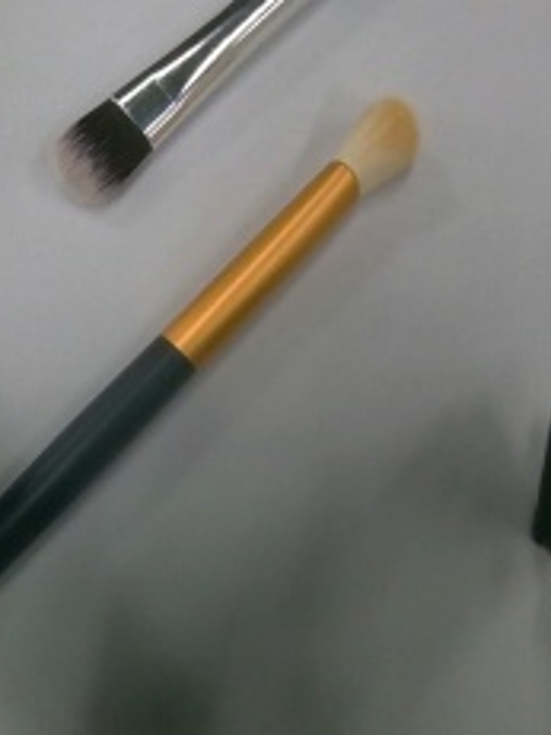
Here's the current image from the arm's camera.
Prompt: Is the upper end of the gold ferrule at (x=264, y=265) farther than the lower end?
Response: Yes.

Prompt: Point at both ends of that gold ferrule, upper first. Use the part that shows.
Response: (x=353, y=174) and (x=182, y=351)

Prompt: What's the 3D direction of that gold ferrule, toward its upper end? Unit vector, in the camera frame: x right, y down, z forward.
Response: (0.67, -0.72, 0.19)

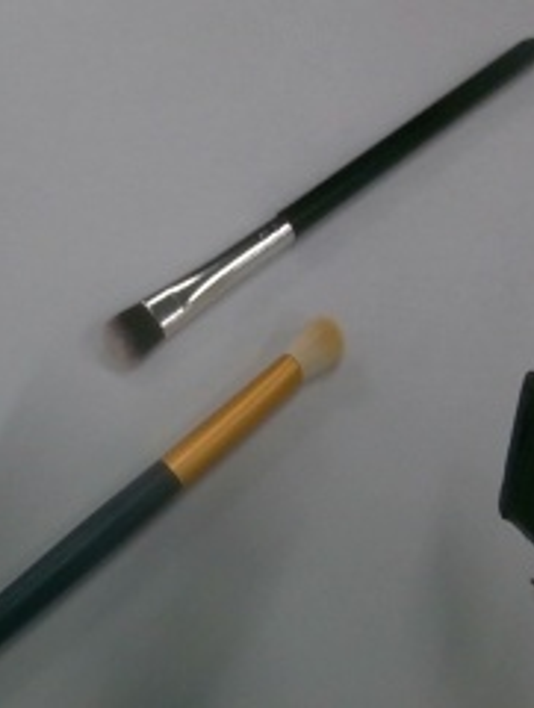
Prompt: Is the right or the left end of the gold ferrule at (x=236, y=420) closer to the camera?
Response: The left end.

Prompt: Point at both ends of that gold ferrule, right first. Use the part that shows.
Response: (x=300, y=365) and (x=174, y=473)

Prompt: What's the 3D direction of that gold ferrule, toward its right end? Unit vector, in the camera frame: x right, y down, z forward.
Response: (0.69, -0.60, 0.40)

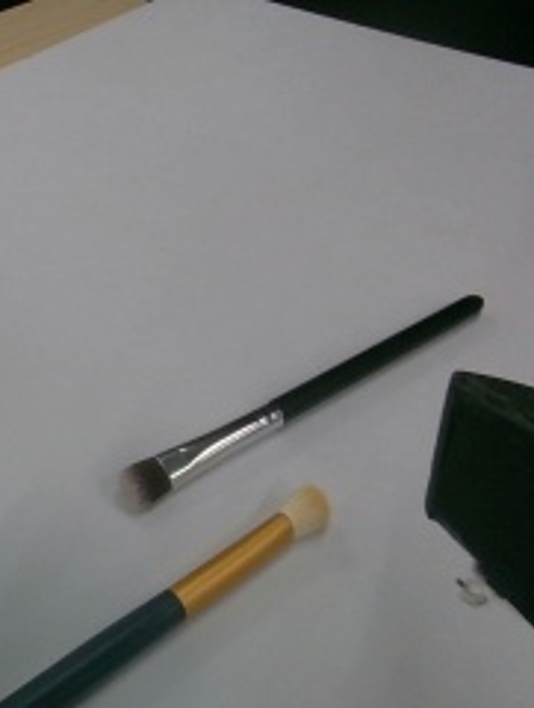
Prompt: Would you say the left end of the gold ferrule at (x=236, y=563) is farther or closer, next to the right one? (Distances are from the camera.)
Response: Closer.

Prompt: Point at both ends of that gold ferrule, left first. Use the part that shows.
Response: (x=180, y=603) and (x=292, y=523)

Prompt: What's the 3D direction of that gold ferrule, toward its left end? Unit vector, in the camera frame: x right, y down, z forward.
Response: (-0.67, 0.39, -0.63)

